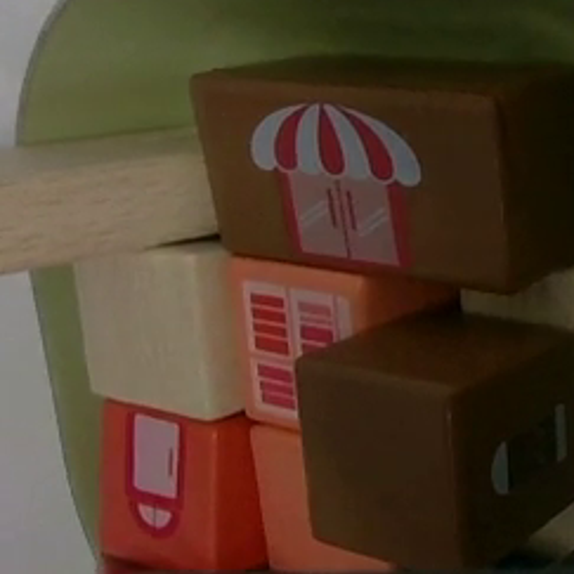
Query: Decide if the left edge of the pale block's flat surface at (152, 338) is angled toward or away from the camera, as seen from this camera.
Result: away
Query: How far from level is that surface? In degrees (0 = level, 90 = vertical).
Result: 24°
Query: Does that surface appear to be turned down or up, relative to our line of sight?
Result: down
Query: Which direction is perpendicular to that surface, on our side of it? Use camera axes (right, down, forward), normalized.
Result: x=-0.69, y=0.18, z=-0.70
